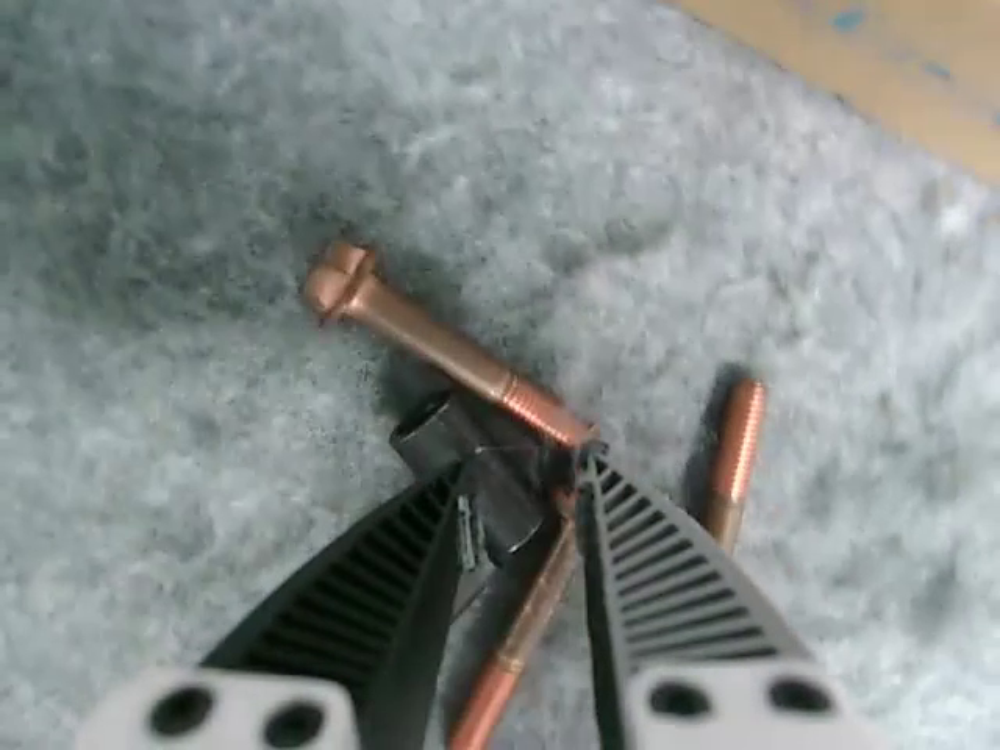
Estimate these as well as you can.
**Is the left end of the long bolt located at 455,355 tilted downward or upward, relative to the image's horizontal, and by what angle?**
upward by 34 deg

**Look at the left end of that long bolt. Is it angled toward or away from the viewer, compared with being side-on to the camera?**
toward the viewer

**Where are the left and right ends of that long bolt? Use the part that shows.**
316,263 and 589,444

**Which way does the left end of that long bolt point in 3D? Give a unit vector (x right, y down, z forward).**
(-0.79, -0.53, -0.31)

